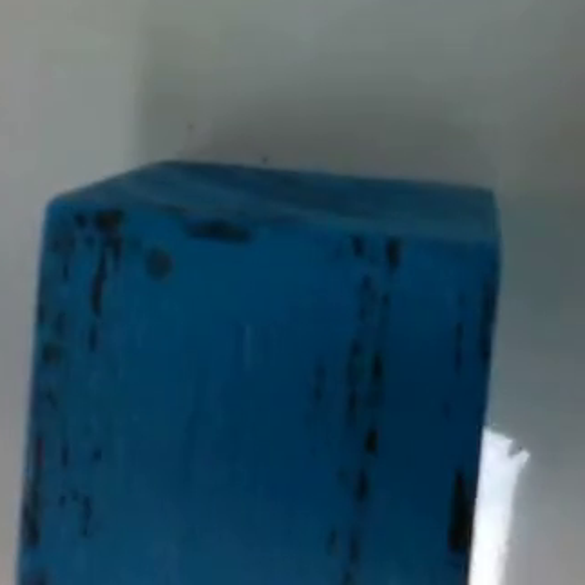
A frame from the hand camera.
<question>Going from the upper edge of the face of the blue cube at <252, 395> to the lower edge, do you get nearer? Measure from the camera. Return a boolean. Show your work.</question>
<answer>Normal (right, down, forward): x=-0.16, y=0.17, z=-0.97
Result: False</answer>
